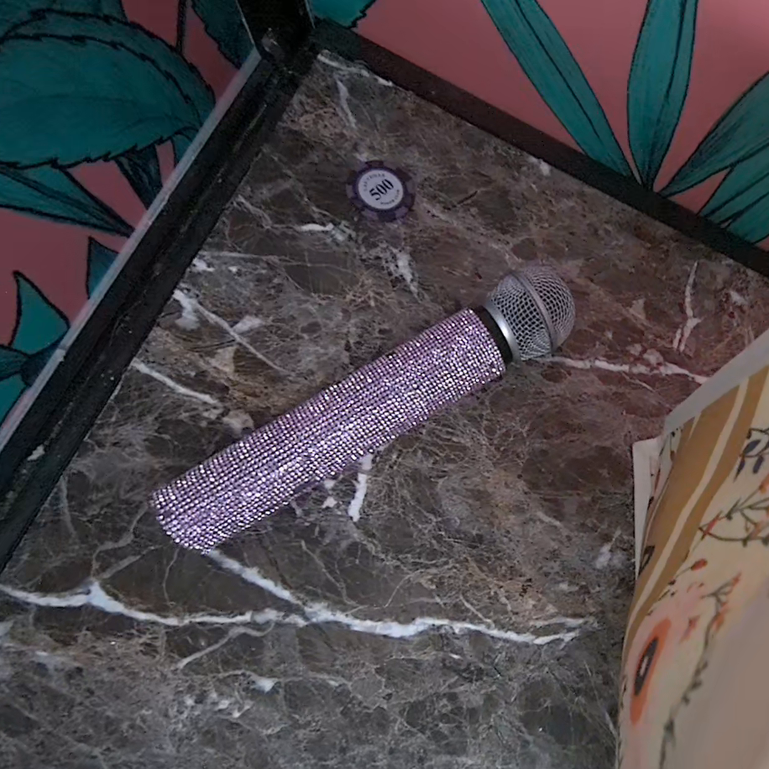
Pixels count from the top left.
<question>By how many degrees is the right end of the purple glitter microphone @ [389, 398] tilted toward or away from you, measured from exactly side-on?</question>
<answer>1° away</answer>
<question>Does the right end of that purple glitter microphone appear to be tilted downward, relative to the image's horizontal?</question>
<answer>no</answer>
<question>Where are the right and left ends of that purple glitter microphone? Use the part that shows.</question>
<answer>[569, 290] and [165, 532]</answer>
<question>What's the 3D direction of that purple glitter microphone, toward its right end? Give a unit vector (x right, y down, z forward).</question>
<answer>x=0.84, y=-0.54, z=0.02</answer>
